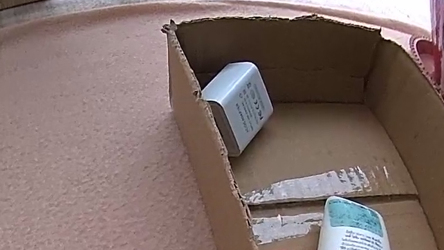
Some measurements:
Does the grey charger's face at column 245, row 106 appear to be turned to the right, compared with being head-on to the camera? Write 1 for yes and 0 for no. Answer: 1
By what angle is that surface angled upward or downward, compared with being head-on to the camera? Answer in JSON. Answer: {"direction": "up", "degrees": 3}
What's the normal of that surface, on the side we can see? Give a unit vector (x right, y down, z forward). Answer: x=0.80, y=0.00, z=-0.61
